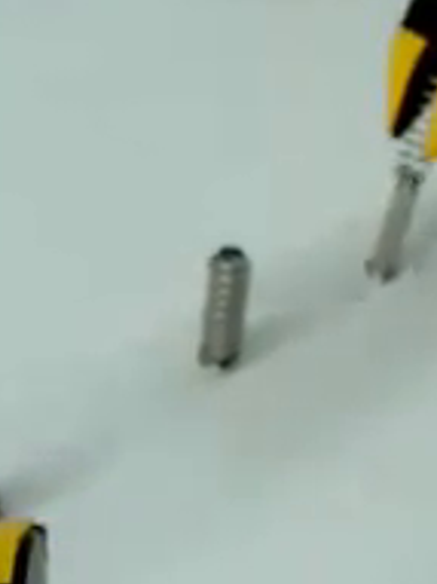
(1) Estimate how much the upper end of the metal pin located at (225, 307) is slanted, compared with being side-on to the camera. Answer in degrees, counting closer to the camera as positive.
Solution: 44
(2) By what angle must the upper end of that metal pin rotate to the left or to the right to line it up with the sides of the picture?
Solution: turn it left by 7 degrees
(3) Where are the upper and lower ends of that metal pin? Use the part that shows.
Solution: (232, 246) and (218, 368)
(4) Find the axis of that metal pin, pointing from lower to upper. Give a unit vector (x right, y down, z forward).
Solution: x=0.08, y=-0.73, z=-0.67
